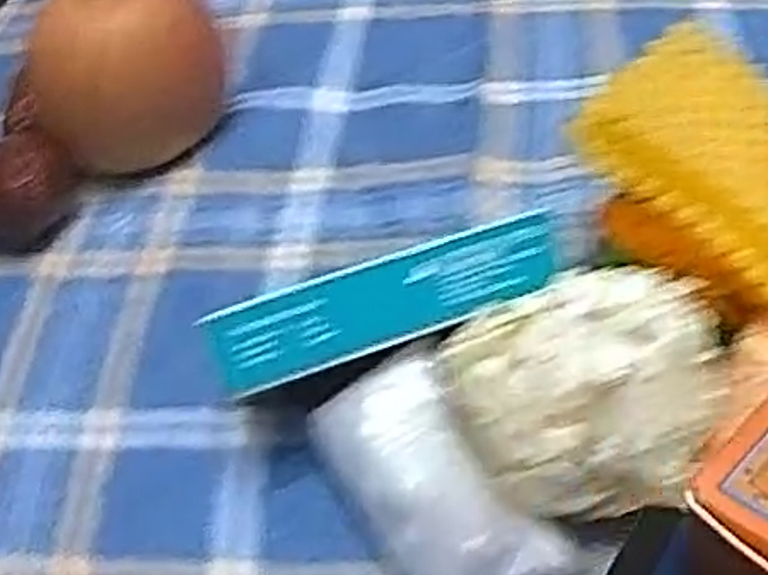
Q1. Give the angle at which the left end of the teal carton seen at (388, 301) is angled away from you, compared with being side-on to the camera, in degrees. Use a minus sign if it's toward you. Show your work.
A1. Ends: left (214, 370); right (567, 235)
Axis, right to left (right, down, forward): x=-0.94, y=0.34, z=-0.06
Result: -3

